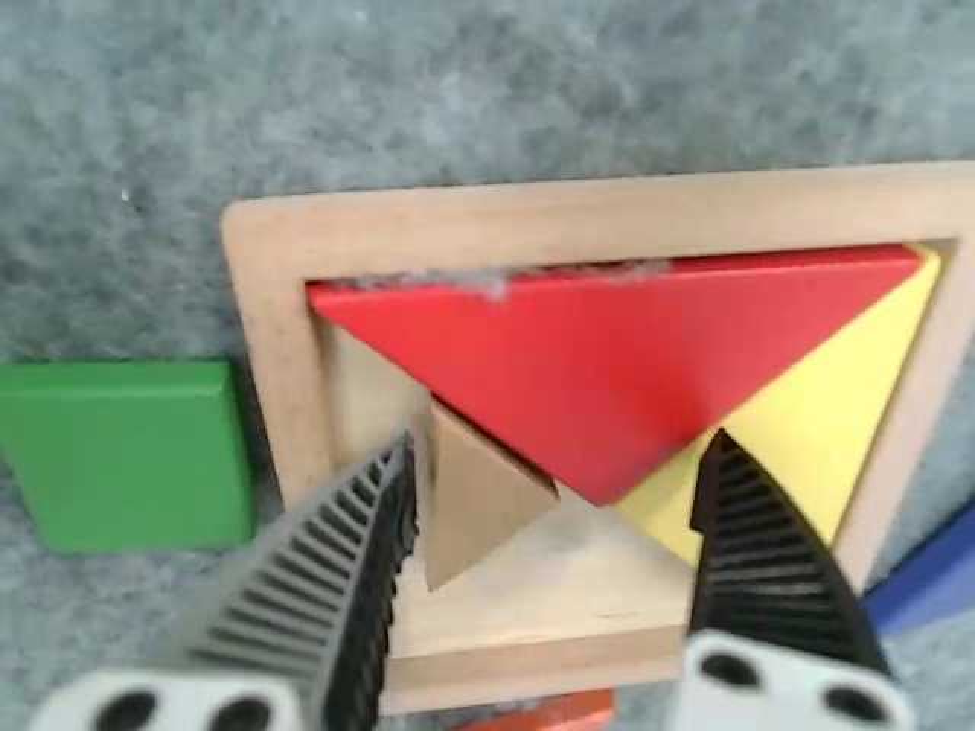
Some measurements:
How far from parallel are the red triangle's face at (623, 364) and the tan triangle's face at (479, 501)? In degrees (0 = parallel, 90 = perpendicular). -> 2 degrees
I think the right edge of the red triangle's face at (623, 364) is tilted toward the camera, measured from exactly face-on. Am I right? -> nope
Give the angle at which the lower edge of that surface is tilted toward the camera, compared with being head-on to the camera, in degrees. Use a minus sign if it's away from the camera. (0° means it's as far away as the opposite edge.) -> -31
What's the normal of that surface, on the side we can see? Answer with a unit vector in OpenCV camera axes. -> (0.10, 0.49, -0.86)
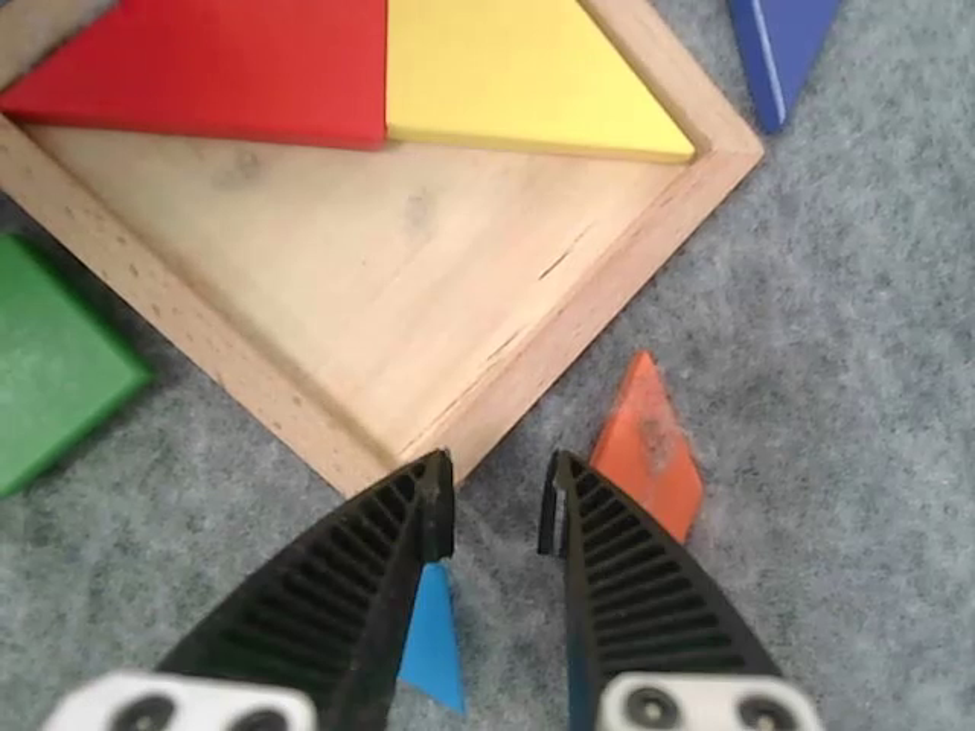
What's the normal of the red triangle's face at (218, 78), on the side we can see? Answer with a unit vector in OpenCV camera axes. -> (0.18, 0.02, -0.98)
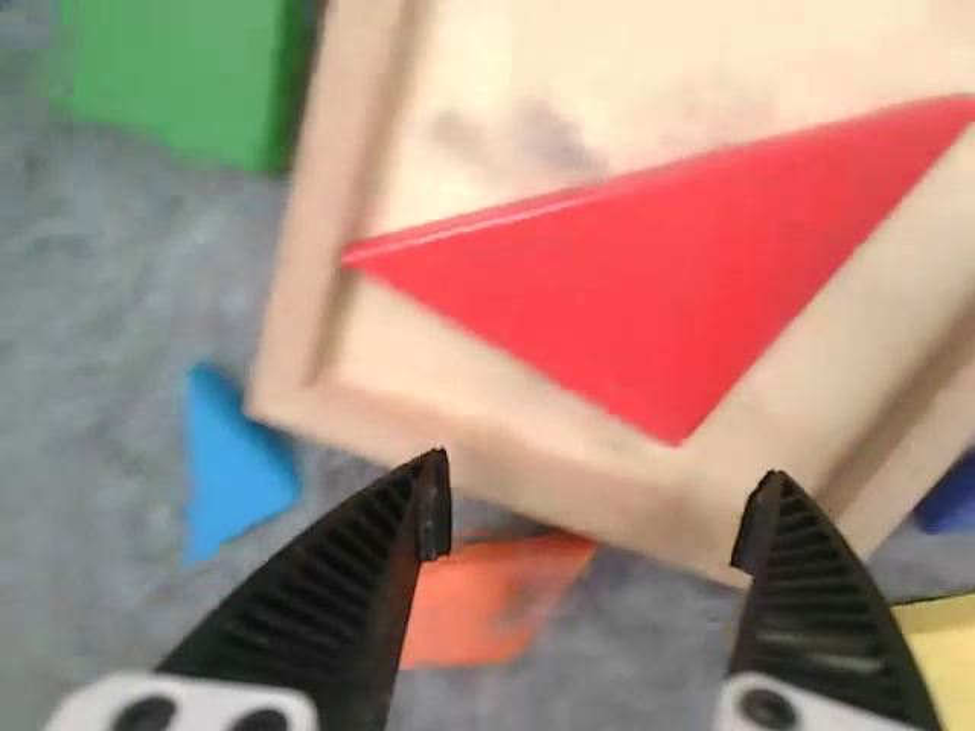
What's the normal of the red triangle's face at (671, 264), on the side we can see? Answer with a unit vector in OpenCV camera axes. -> (-0.13, 0.48, -0.86)
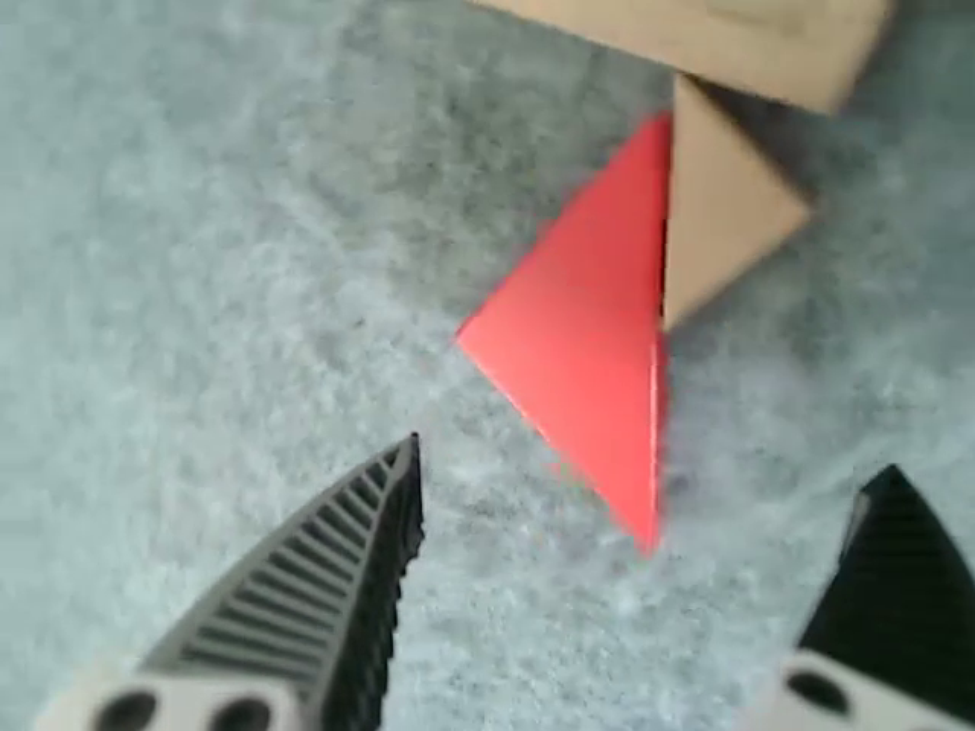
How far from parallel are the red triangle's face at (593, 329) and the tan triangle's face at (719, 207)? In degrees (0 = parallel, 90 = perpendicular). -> 1 degree
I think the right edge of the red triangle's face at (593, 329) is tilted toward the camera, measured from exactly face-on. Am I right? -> yep
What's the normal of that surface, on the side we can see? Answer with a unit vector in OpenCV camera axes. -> (-0.43, 0.34, -0.84)
